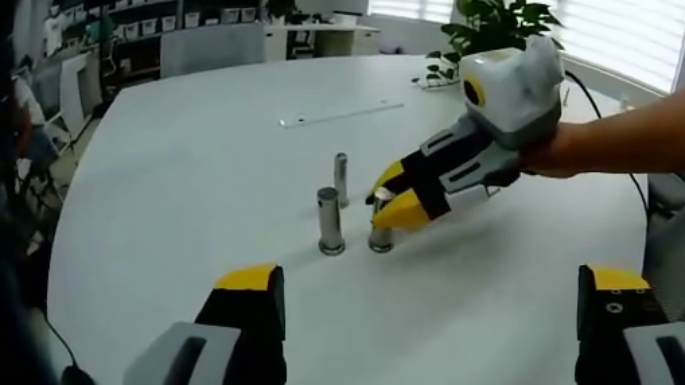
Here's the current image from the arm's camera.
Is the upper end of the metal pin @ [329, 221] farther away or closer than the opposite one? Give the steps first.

Ends: upper [327, 187]; lower [332, 255]
Axis, lower to upper (right, down, forward): [-0.01, -0.82, -0.57]
Result: Closer

